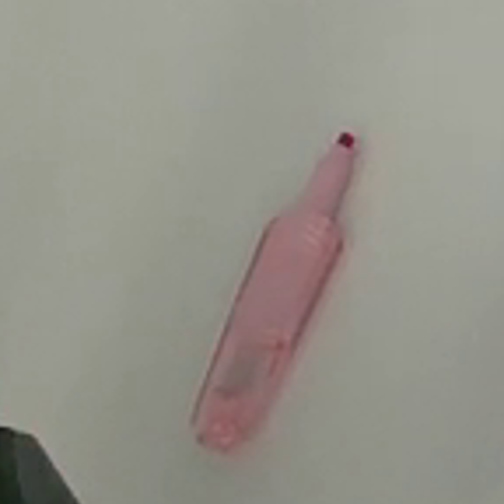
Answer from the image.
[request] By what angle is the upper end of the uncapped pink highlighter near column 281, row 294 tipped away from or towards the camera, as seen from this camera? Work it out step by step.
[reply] Ends: upper column 352, row 135; lower column 211, row 449
Axis, lower to upper (right, down, forward): [0.39, -0.89, 0.21]
Result: 11 degrees away from the camera
